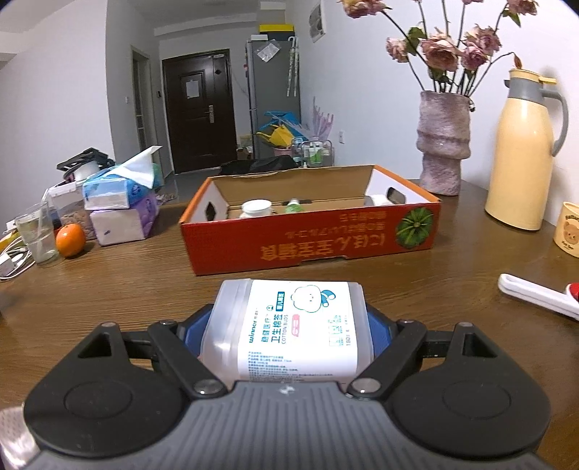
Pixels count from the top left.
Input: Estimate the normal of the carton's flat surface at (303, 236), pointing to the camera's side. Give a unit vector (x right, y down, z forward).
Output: (0.13, 0.48, -0.87)
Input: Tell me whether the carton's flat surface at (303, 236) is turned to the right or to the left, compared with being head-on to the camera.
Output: To the right.
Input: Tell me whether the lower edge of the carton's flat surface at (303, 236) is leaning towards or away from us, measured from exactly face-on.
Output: Away from us.
